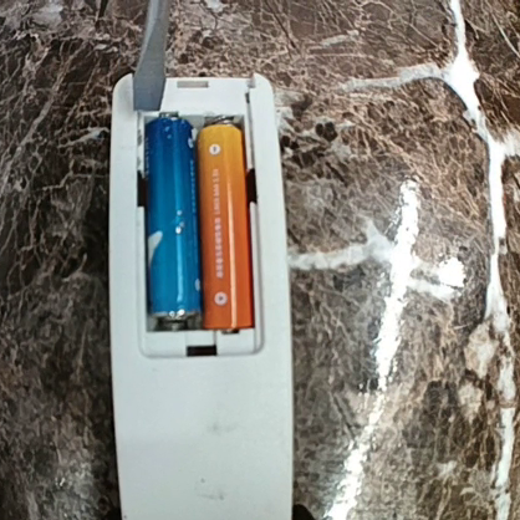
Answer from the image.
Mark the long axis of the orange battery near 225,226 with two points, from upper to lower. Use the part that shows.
222,123 and 228,329
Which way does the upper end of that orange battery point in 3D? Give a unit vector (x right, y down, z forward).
x=-0.03, y=-0.99, z=0.17
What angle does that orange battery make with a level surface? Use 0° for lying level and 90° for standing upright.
1 degree
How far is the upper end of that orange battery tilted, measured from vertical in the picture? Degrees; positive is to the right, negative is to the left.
-2
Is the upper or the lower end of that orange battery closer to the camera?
the lower end
